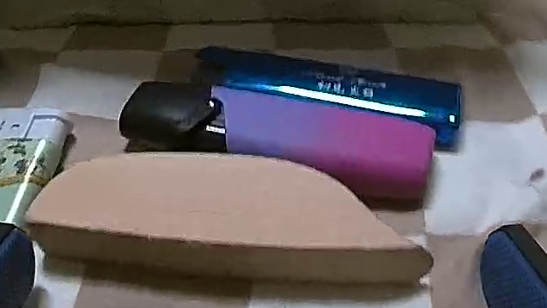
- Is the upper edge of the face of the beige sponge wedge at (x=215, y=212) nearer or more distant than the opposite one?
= more distant
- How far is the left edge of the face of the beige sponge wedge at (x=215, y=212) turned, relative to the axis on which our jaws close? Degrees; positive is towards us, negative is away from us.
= -4
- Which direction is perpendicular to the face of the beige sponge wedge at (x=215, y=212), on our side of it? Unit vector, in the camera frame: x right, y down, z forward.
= [-0.04, -0.62, -0.78]
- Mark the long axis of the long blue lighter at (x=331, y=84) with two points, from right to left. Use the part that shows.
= (x=465, y=108) and (x=197, y=59)
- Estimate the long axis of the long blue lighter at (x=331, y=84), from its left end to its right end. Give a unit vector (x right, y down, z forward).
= [0.94, 0.21, -0.25]
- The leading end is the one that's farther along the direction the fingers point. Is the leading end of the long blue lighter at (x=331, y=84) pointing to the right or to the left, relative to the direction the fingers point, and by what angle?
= left by 70°
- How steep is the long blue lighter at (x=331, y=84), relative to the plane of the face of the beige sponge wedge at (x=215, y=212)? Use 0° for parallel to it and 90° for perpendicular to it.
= 1°
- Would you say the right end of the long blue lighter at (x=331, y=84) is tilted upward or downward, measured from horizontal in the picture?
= down
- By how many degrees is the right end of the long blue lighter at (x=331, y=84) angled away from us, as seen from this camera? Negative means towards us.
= -11
